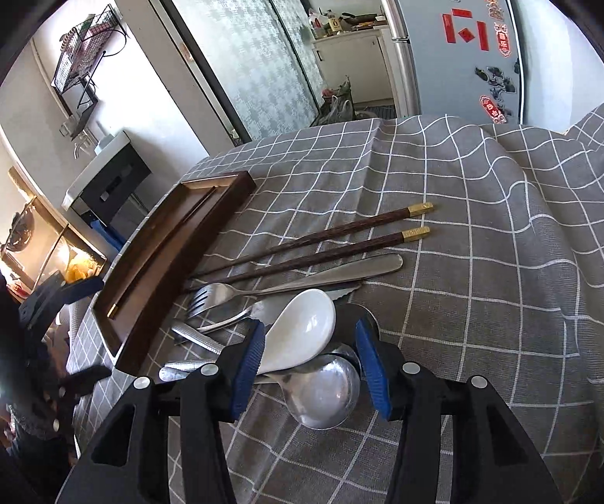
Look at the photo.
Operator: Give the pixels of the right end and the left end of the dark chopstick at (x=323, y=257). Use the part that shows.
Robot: (x=430, y=230) and (x=215, y=283)
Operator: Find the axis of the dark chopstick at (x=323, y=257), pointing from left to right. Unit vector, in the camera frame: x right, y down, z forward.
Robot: [0.93, -0.24, -0.26]
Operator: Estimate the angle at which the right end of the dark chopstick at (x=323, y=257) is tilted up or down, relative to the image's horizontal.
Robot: Up by 14°
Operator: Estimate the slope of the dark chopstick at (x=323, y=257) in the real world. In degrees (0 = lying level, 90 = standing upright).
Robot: 0°
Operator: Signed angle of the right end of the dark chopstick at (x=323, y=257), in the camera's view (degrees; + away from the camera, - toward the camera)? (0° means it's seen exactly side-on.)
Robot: -13
